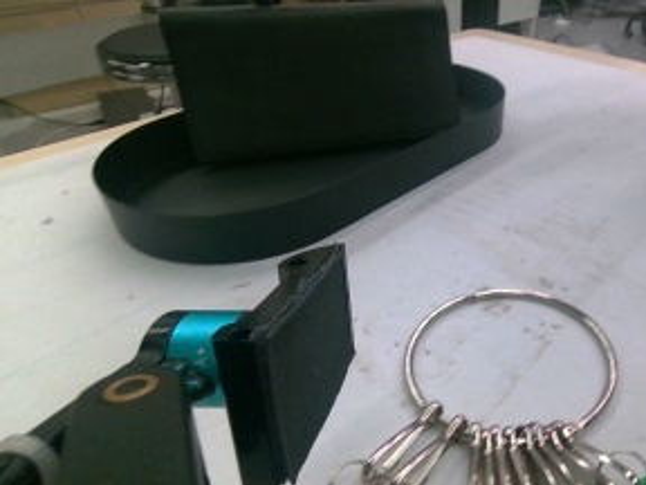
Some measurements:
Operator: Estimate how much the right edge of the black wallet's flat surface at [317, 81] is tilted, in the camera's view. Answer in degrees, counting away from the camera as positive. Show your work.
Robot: Normal (right, down, forward): [0.05, 0.14, -0.99]
Result: 3
